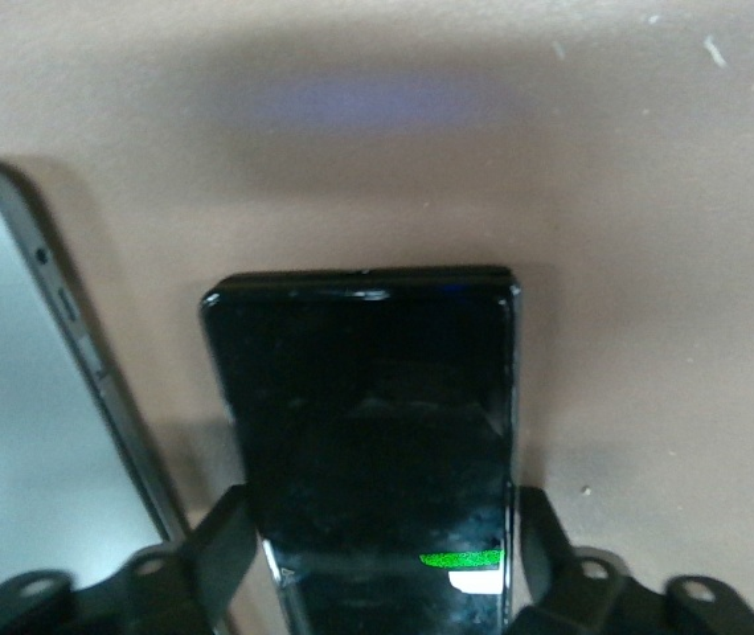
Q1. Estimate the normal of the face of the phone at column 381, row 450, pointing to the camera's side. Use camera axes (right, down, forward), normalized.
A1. (-0.14, 0.42, -0.90)

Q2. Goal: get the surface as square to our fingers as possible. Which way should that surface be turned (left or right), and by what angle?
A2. turn it right by 4 degrees

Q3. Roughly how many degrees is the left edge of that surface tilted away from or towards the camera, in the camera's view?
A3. away by 9 degrees

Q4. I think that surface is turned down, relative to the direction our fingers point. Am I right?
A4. yes

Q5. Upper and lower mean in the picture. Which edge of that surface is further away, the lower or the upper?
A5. lower

